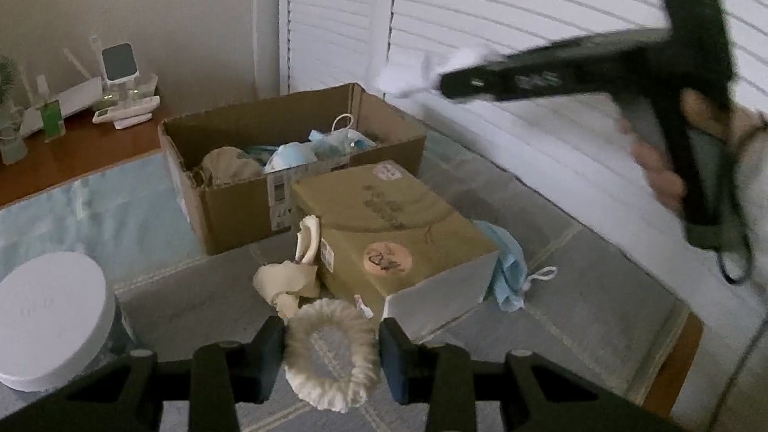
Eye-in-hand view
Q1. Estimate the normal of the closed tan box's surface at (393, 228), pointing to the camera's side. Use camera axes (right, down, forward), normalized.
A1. x=0.12, y=-0.79, z=-0.60

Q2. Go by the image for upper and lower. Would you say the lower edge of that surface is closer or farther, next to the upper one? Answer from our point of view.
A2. closer

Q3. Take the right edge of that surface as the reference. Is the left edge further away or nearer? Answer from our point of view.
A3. nearer

